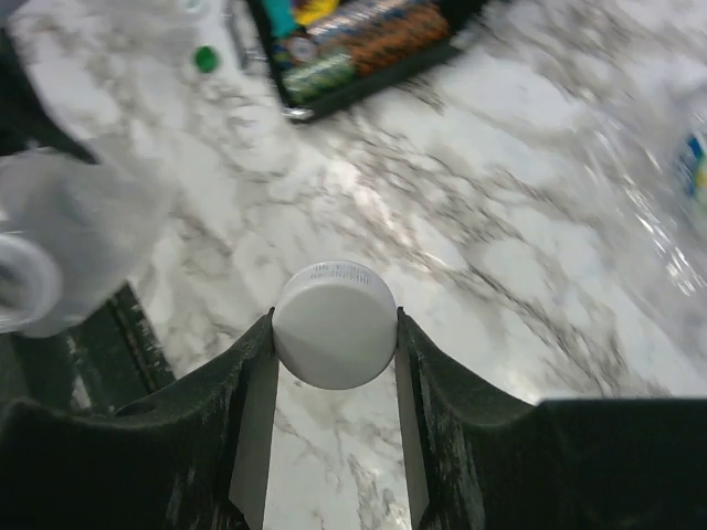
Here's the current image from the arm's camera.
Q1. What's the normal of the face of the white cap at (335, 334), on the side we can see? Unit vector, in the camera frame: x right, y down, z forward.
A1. x=0.02, y=0.39, z=-0.92

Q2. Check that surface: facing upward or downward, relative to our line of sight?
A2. down

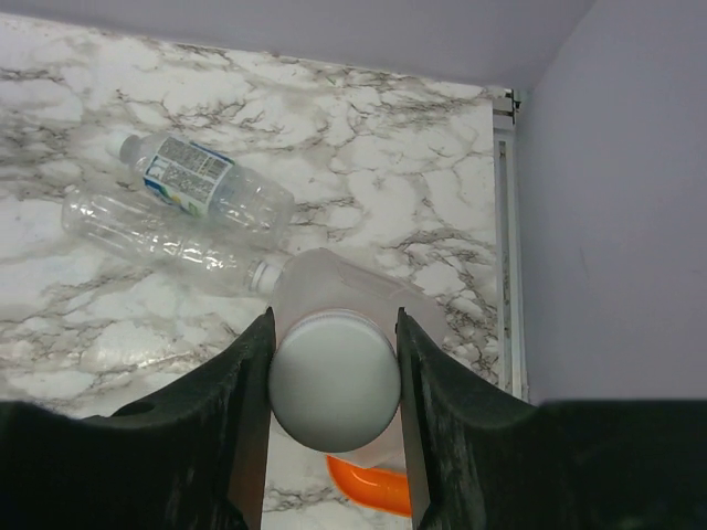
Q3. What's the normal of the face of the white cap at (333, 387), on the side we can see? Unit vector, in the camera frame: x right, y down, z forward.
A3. x=0.05, y=-0.12, z=-0.99

